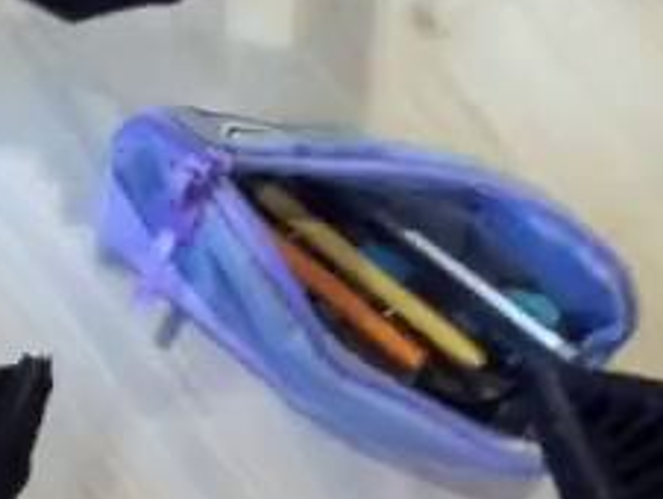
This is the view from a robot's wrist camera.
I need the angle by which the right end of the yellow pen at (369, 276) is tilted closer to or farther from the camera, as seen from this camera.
7 degrees closer
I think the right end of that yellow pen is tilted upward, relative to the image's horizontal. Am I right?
No
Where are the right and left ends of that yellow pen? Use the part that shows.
(482, 366) and (257, 187)
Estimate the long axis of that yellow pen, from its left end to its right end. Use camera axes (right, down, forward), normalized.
[0.77, 0.61, -0.16]
